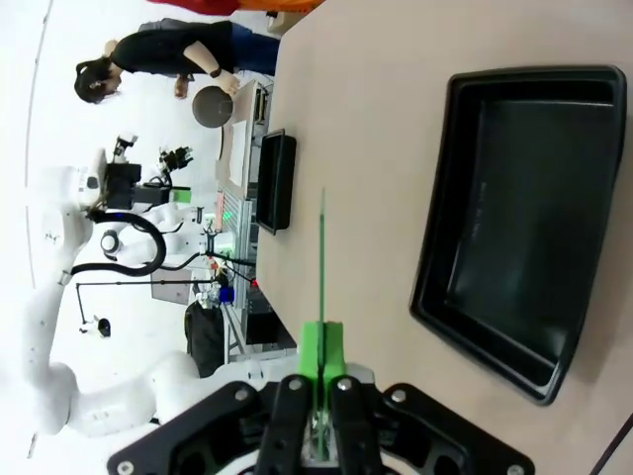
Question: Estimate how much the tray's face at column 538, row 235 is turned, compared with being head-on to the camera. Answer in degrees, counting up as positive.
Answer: 3

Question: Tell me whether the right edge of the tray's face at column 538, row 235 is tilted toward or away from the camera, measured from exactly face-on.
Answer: Toward the camera.

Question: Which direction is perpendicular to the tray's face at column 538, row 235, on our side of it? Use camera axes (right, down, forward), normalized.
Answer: (-0.91, -0.03, -0.42)

